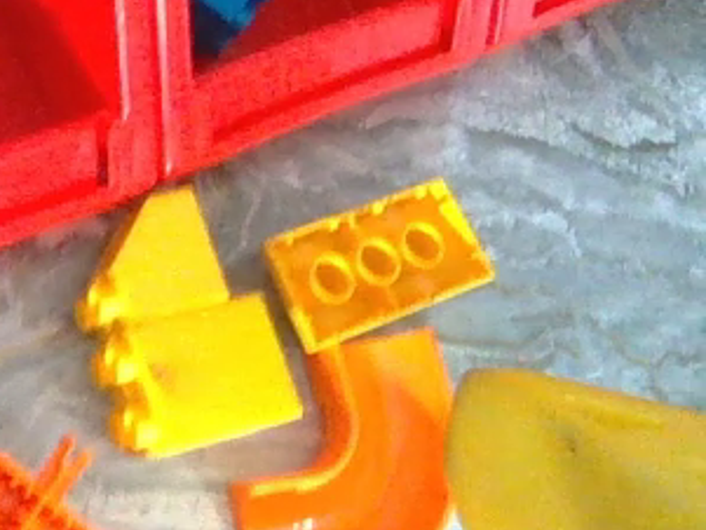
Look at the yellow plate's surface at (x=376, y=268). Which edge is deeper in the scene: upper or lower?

upper

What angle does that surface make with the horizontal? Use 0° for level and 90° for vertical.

4°

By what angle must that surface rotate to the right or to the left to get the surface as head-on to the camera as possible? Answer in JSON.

{"turn": "left", "degrees": 29}

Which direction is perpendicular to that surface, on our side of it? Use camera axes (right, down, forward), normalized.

[0.45, -0.30, -0.84]

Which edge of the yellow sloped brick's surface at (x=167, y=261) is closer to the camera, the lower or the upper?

lower

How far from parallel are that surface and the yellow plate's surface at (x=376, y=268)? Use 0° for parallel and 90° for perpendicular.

3°

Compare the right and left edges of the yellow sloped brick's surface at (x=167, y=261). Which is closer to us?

left

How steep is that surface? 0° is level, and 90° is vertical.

2°

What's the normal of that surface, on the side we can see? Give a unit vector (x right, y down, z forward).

[0.46, -0.25, -0.85]

